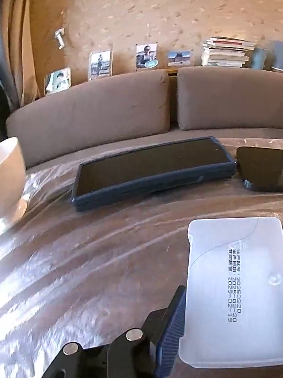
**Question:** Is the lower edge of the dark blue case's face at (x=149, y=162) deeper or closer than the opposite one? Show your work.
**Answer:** Normal (right, down, forward): x=-0.18, y=-0.77, z=-0.61
Result: Closer.

